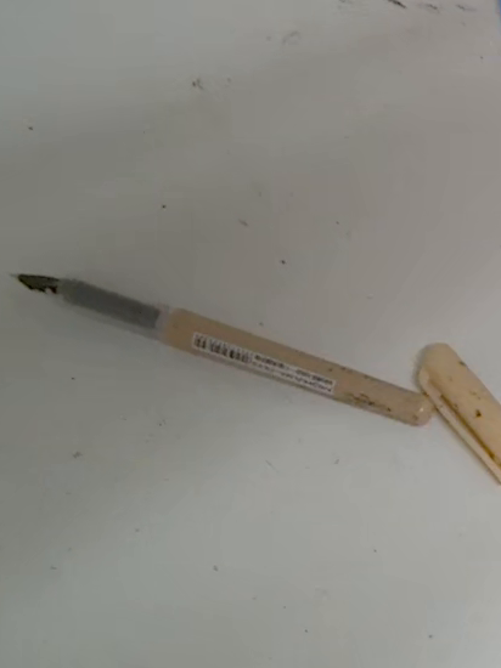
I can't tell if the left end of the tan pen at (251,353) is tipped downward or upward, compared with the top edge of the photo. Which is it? upward
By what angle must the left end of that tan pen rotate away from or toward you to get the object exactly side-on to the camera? turn it 22 deg toward me
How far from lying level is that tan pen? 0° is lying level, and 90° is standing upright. 1 deg
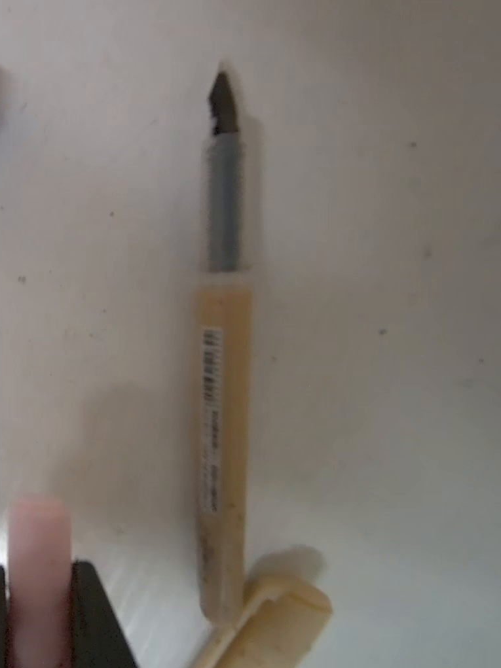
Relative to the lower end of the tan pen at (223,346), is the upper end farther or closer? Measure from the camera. closer
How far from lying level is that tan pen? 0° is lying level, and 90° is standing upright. 1 deg
